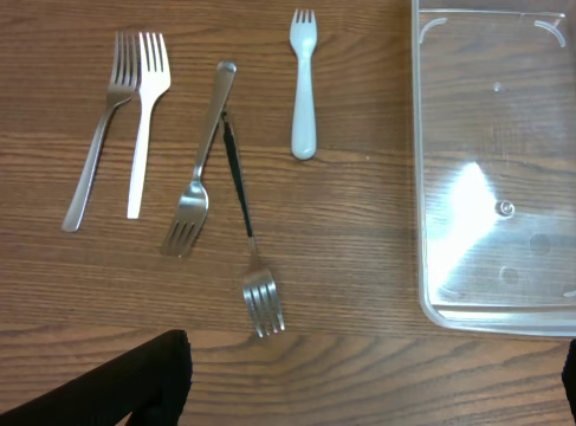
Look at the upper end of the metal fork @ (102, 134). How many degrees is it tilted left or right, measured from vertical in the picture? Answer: 20 degrees right.
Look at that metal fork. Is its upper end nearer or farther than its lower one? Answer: Farther.
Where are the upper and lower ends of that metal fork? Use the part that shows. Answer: (137, 38) and (66, 231)
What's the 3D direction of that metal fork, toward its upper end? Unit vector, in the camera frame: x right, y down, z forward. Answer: [0.21, -0.96, 0.19]
